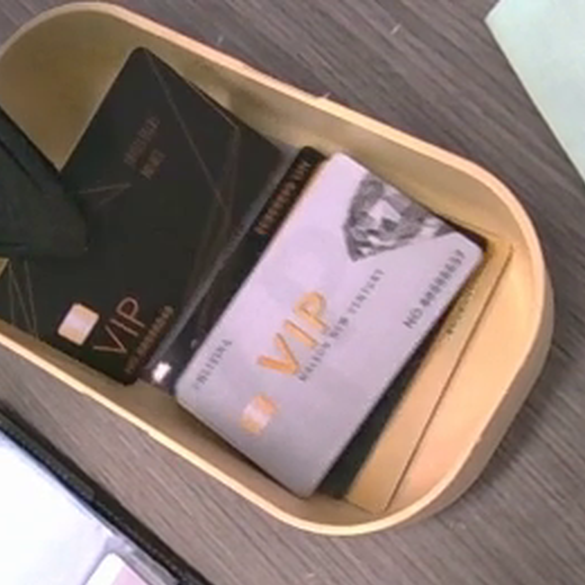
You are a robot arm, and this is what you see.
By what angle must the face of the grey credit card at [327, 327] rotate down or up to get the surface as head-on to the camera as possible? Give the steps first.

Normal (right, down, forward): [-0.34, -0.20, -0.92]
Result: turn it 11° down

